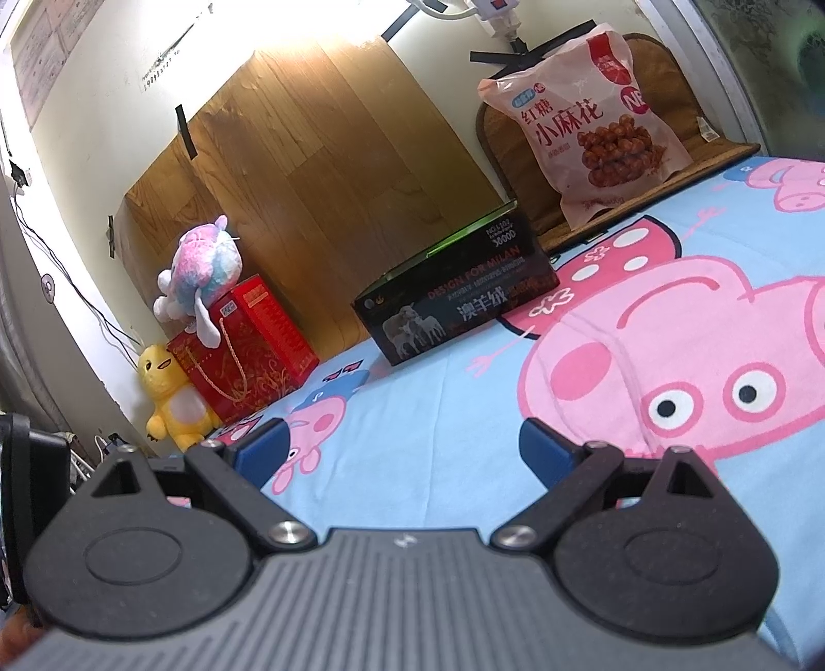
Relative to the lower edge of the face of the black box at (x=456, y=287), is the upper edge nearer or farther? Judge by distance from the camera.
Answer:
nearer
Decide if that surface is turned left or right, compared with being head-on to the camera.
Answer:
left
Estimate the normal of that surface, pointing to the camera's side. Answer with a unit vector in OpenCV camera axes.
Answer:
x=-0.25, y=0.40, z=-0.88
